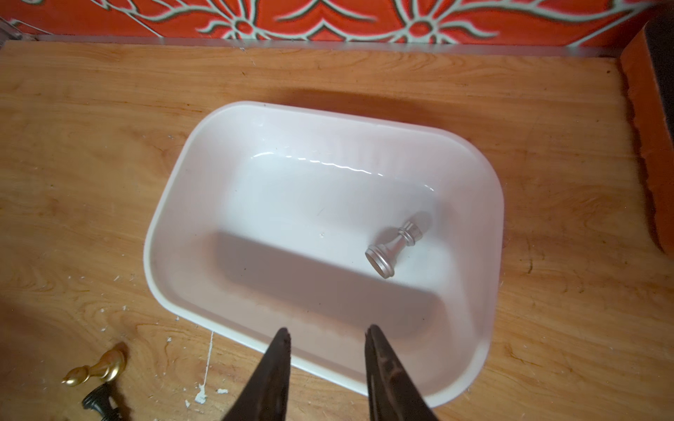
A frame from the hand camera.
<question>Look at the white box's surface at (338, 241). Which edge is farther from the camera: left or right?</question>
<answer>The left edge</answer>
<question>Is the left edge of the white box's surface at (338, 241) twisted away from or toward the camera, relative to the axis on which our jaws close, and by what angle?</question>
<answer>Away from the camera by 11 degrees</answer>
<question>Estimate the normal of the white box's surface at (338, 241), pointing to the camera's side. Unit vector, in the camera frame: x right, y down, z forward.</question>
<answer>x=-0.16, y=-0.22, z=-0.96</answer>
